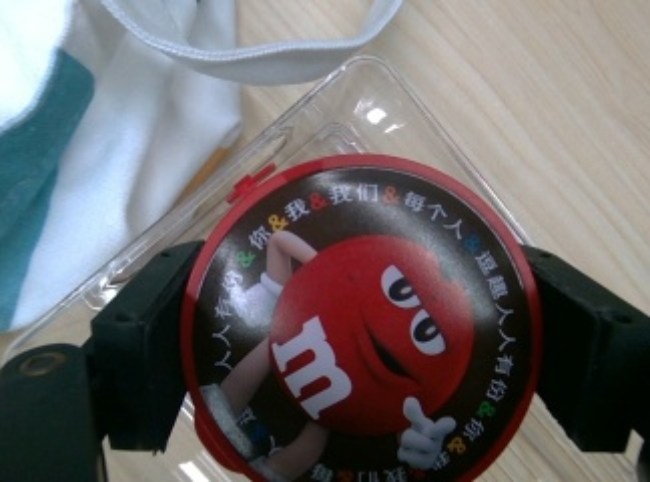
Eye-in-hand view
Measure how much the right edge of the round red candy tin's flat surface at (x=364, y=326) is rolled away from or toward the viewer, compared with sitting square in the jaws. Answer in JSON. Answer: {"direction": "none", "degrees": 0}
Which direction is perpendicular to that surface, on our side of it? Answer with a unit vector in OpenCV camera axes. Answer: (0.03, -0.02, -1.00)
